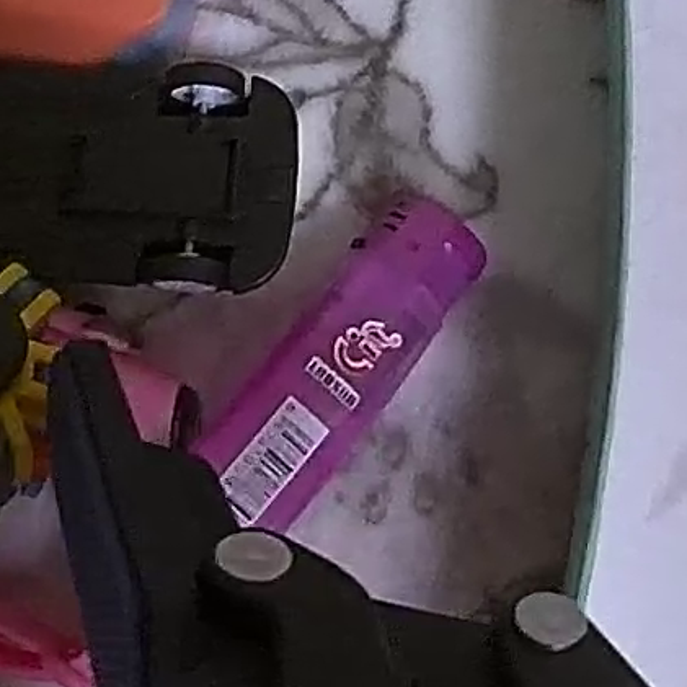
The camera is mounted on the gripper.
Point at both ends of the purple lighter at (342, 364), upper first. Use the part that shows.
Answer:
(451, 214) and (224, 508)
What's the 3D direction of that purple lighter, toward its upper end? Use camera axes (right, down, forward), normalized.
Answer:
(0.57, -0.73, 0.37)
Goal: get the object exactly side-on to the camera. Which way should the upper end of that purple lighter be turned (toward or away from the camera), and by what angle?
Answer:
Turn it toward the camera by 21°
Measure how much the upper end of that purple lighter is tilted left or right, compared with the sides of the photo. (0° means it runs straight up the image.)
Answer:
Right by 38°
